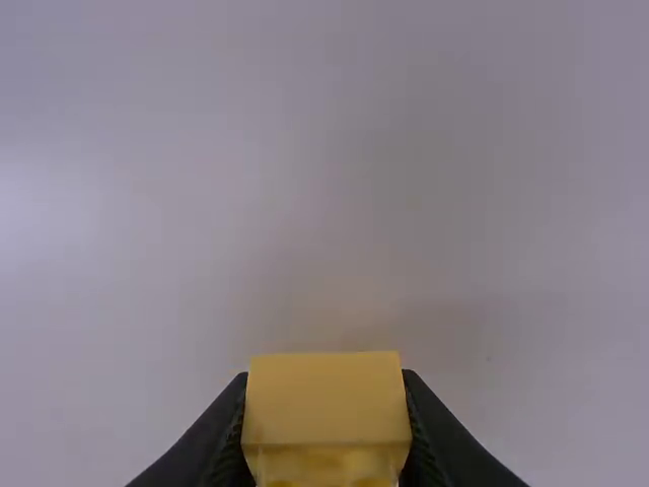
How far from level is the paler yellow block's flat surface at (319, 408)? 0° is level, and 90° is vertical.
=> 55 deg
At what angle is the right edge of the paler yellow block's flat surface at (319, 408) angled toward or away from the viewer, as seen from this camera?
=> 3 deg toward the viewer
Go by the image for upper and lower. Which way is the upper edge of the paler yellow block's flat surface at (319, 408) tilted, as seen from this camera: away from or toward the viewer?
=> away from the viewer
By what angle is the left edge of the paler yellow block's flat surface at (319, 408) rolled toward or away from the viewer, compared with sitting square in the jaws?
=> 1 deg away from the viewer
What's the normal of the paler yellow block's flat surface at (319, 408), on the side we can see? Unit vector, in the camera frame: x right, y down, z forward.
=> [-0.04, -0.67, -0.74]
